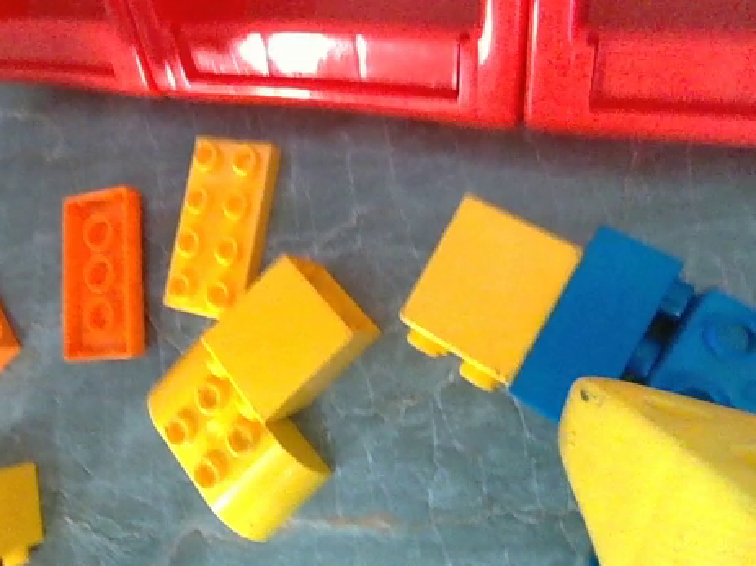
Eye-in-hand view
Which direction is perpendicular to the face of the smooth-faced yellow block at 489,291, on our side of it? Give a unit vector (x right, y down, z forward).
x=-0.25, y=-0.05, z=-0.97
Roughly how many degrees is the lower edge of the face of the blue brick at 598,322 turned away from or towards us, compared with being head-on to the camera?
0°
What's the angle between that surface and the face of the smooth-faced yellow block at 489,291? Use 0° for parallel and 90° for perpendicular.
0°
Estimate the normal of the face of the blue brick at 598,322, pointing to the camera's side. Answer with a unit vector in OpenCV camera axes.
x=-0.26, y=-0.05, z=-0.97
